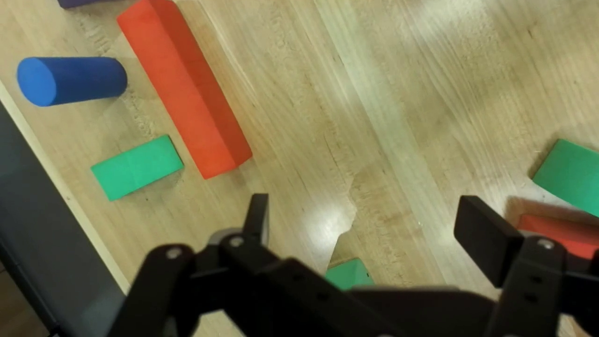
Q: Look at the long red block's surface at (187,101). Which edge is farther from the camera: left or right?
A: left
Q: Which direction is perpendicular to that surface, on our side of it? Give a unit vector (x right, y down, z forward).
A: (-0.23, 0.32, -0.92)
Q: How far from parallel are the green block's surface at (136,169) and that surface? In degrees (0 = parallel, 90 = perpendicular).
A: 39 deg
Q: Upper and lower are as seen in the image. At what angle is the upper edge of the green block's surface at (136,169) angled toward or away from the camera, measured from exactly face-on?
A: 0 deg
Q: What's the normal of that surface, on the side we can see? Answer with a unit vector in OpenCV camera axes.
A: (0.35, 0.00, -0.94)
